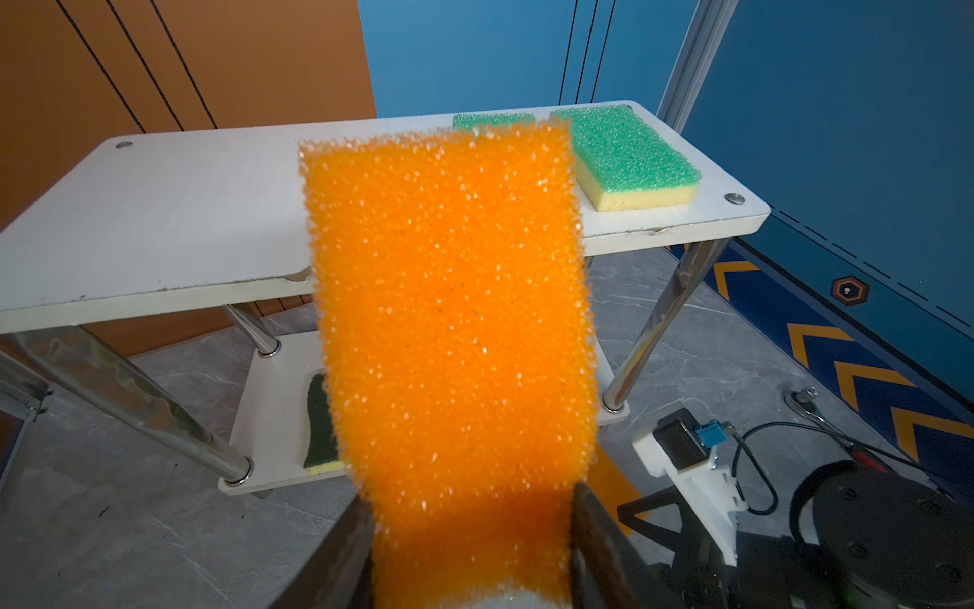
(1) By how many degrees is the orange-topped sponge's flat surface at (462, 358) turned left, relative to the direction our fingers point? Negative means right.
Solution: -6
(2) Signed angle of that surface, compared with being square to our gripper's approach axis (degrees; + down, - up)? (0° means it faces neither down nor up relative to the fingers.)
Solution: -29
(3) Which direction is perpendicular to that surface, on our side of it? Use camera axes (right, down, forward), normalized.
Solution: [0.14, -0.03, -0.99]
